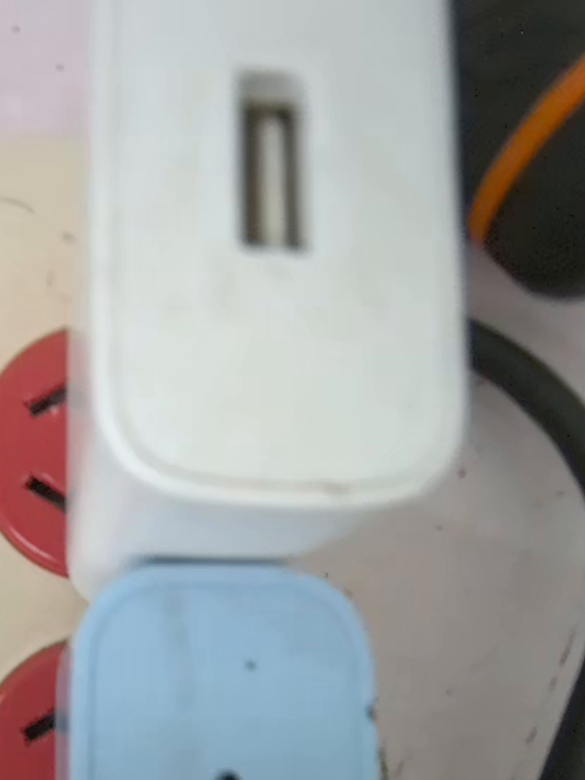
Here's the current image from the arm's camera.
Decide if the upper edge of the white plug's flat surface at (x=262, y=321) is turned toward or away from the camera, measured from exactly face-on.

away

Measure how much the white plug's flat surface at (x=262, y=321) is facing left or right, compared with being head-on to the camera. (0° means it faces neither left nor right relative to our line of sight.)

14° right

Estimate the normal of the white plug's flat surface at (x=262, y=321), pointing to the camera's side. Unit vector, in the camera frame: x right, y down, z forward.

x=0.25, y=-0.40, z=-0.88

